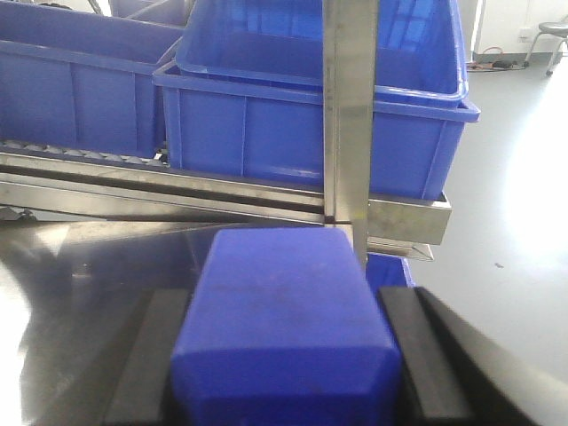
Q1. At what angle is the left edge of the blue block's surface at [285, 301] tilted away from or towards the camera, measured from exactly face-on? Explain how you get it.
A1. Normal (right, down, forward): x=-0.04, y=-0.92, z=-0.40
Result: Away by 3°

